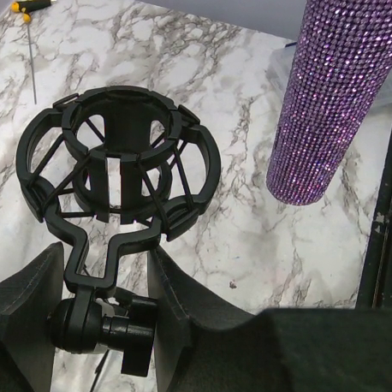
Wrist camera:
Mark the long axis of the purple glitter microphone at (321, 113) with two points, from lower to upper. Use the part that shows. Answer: (288, 203) and (363, 0)
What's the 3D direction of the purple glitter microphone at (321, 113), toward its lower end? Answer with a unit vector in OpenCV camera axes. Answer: x=0.01, y=0.60, z=0.80
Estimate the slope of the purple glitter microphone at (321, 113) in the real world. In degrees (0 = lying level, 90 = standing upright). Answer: 77°
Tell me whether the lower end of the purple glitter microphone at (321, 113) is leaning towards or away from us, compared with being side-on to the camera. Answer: away
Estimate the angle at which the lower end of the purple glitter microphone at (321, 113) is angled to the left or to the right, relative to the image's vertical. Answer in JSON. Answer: {"direction": "left", "degrees": 20}
